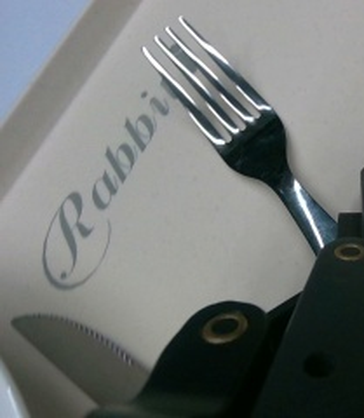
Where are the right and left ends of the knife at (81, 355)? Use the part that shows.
(135, 395) and (22, 312)

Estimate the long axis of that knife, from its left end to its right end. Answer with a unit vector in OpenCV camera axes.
(0.65, 0.34, -0.68)

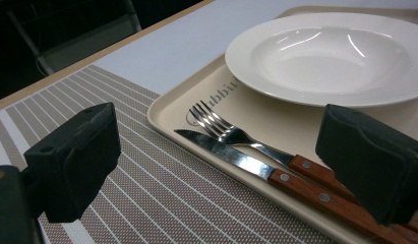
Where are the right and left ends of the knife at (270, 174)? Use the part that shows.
(408, 243) and (176, 127)

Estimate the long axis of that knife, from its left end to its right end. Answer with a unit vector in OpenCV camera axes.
(0.73, 0.30, -0.61)

